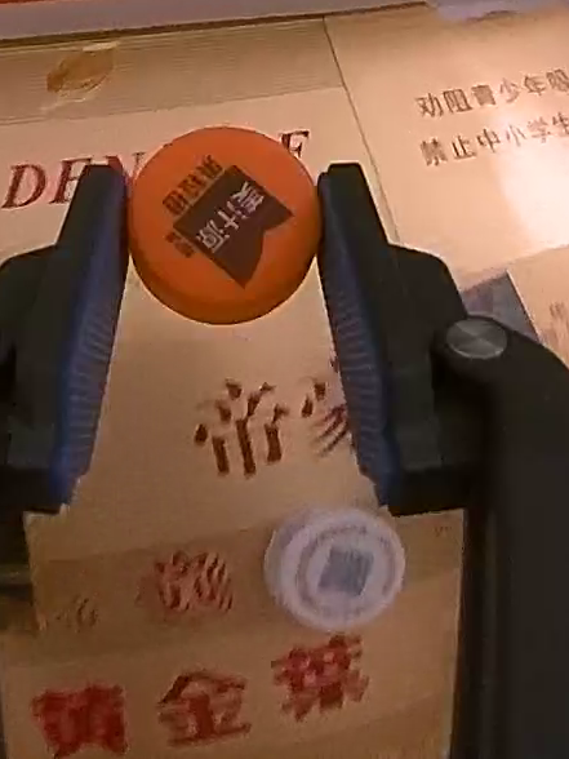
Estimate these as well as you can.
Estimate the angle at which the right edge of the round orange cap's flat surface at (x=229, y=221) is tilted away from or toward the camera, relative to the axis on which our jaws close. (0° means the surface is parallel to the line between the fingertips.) 2° toward
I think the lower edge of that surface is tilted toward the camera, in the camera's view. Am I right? yes
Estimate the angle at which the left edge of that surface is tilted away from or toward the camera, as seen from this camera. 0°
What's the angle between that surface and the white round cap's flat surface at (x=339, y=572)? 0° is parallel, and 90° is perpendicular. 13°
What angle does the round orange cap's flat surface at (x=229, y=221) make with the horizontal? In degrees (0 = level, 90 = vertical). 10°
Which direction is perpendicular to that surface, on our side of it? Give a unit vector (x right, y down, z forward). x=0.06, y=-0.12, z=-0.99
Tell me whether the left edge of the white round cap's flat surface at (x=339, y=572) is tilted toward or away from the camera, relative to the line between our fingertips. toward
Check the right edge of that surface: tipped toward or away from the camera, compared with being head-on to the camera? away
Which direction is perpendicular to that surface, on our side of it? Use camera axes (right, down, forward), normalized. x=0.26, y=-0.02, z=-0.97
